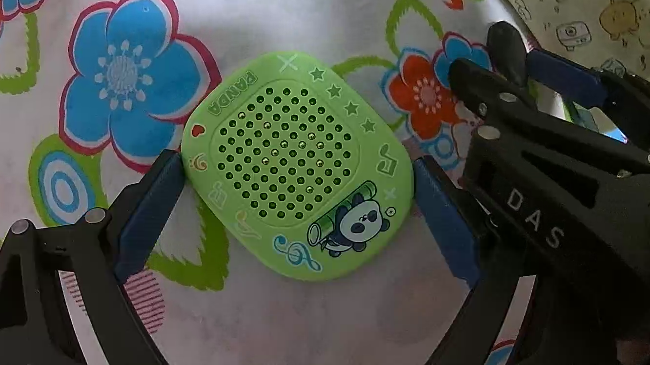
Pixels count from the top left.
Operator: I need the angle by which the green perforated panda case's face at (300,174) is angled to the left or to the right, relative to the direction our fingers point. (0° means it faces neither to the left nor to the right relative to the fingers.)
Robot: 1 degree to the left
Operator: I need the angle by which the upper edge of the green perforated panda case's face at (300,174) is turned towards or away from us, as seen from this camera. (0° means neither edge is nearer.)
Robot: 2 degrees towards us
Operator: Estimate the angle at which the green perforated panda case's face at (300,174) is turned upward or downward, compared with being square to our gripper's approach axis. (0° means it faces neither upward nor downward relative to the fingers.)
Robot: 33 degrees upward
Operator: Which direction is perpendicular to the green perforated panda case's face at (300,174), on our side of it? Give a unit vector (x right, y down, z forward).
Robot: x=0.09, y=0.06, z=-0.99
